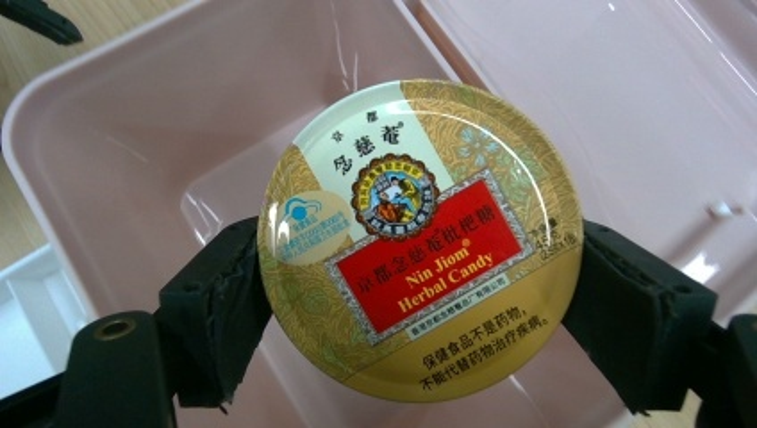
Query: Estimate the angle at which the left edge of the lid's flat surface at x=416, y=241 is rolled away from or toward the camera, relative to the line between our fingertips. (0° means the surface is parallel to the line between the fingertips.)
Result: 0 degrees
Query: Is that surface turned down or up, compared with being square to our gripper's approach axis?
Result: Up
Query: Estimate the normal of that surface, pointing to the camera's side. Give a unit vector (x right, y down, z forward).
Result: (0.01, 0.00, -1.00)
